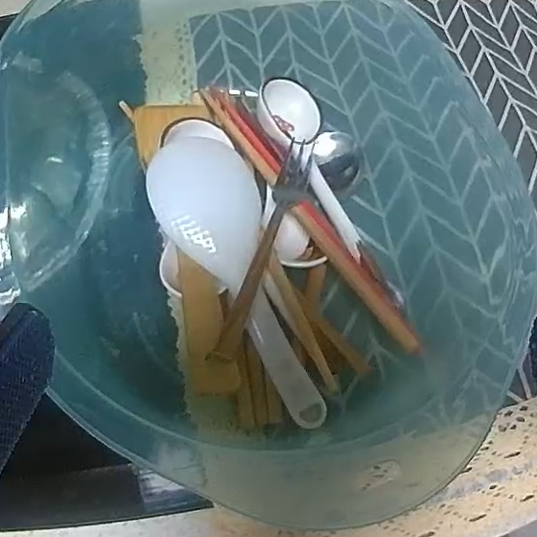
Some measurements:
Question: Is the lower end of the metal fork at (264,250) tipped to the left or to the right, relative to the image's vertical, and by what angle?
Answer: To the left by 22 deg.

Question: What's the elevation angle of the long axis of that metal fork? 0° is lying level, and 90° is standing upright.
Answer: 12 deg.

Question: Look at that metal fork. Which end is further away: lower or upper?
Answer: The upper end.

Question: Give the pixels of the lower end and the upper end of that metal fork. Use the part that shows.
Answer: (219,359) and (308,141)

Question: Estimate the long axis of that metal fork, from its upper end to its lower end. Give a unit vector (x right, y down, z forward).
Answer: x=-0.29, y=0.75, z=-0.60

